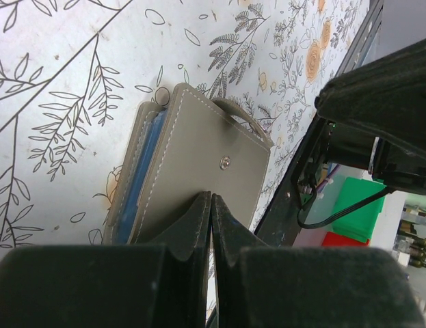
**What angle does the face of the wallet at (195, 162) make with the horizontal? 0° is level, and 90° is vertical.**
1 deg

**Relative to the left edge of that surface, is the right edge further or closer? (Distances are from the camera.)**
Further

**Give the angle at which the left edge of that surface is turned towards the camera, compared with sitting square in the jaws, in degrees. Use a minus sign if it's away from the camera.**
52

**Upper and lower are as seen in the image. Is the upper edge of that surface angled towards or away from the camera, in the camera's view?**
Towards the camera

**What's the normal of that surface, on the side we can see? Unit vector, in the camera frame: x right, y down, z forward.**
[0.79, 0.21, -0.58]

